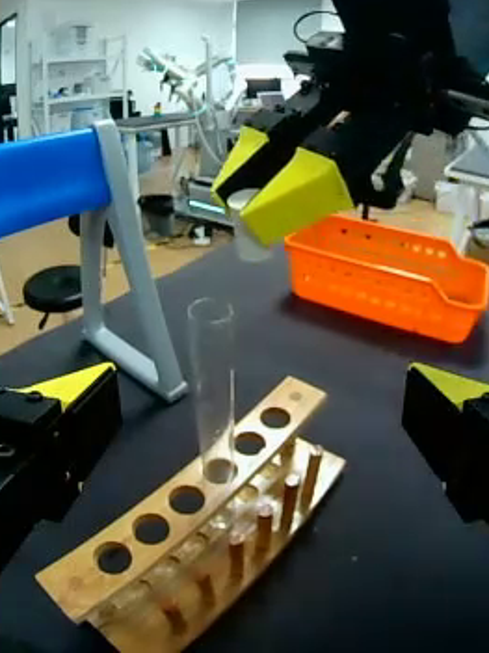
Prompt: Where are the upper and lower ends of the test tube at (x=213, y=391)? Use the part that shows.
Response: (x=210, y=298) and (x=217, y=483)

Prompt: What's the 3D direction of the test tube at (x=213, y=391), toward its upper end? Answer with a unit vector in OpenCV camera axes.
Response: [0.03, -0.82, -0.57]

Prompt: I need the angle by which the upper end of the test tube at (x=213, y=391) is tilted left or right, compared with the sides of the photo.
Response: 2 degrees left

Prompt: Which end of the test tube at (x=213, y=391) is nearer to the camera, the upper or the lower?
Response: upper

